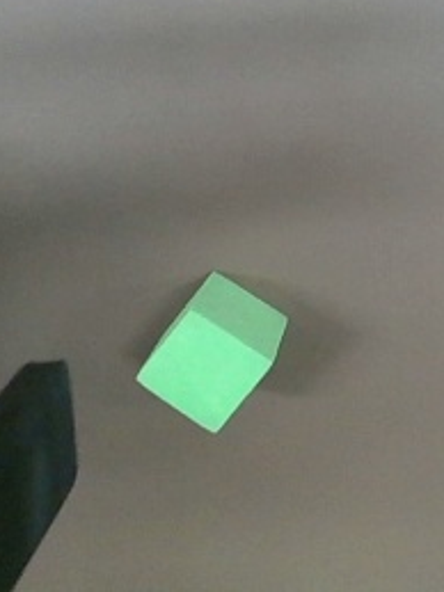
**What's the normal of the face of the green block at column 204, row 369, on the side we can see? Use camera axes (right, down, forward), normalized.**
x=-0.23, y=0.40, z=-0.89

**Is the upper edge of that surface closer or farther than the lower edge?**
Closer.

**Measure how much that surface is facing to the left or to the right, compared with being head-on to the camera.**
16° left.

